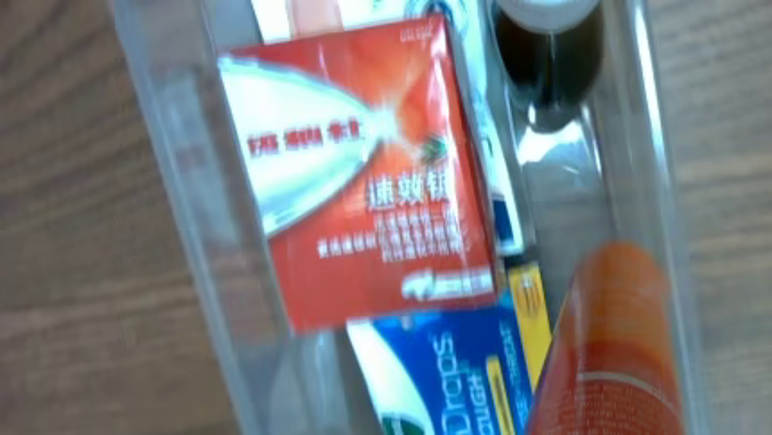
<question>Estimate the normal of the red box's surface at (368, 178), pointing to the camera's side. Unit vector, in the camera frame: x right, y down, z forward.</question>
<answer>(-0.33, 0.08, -0.94)</answer>
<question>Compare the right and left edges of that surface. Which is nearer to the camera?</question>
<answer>right</answer>
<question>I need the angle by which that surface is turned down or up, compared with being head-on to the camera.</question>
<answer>1° down</answer>
